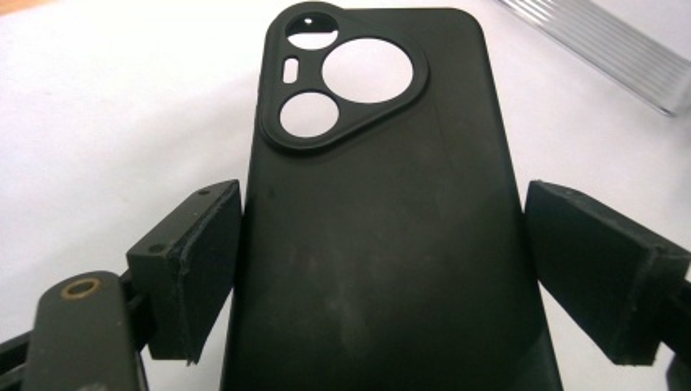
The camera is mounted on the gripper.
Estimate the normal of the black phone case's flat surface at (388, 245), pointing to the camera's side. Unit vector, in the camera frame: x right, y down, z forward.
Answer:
x=-0.04, y=-0.36, z=-0.93
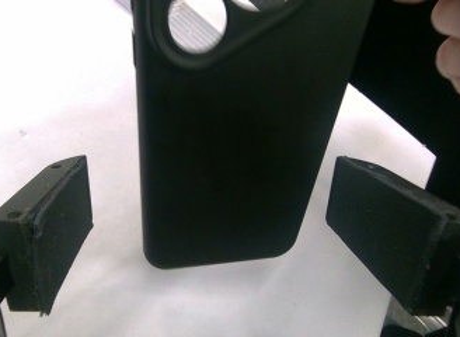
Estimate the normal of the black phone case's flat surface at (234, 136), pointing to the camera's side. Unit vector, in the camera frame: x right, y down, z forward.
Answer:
x=0.33, y=0.51, z=-0.80
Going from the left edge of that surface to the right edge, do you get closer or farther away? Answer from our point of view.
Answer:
farther away
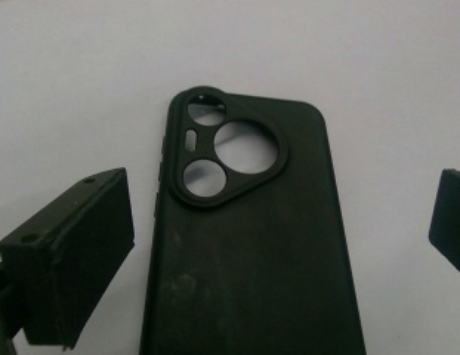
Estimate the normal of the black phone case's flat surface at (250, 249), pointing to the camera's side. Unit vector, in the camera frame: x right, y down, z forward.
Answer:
x=0.14, y=-0.47, z=-0.87
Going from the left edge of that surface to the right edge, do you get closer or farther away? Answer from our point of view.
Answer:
farther away
